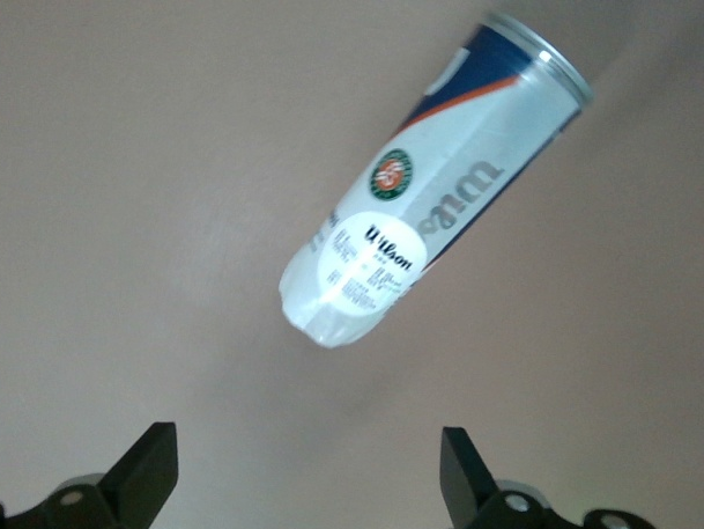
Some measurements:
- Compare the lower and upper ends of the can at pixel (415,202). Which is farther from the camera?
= lower
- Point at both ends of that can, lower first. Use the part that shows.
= (302,332) and (551,45)
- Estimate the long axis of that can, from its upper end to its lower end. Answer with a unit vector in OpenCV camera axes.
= x=-0.61, y=0.71, z=0.36
